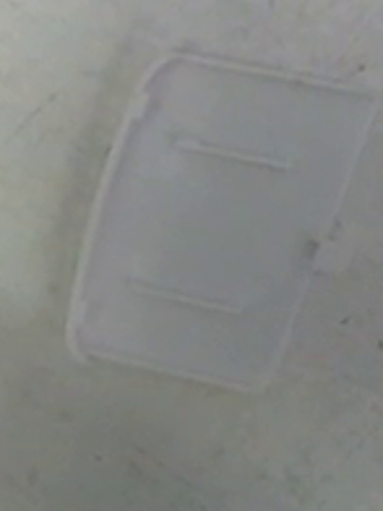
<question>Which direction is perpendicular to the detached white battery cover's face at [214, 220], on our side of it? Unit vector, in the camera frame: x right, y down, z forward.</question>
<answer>x=0.06, y=0.22, z=-0.97</answer>
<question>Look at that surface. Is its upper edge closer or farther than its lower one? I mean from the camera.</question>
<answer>Closer.</answer>
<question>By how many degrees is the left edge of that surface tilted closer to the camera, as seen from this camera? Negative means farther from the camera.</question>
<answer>5</answer>
